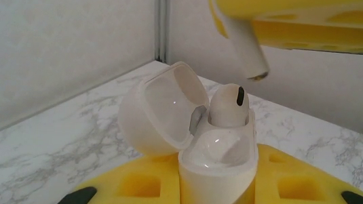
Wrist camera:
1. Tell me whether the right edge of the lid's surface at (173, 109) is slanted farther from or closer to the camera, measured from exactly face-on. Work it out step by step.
Normal (right, down, forward): x=0.79, y=-0.45, z=-0.40
Result: farther from the camera
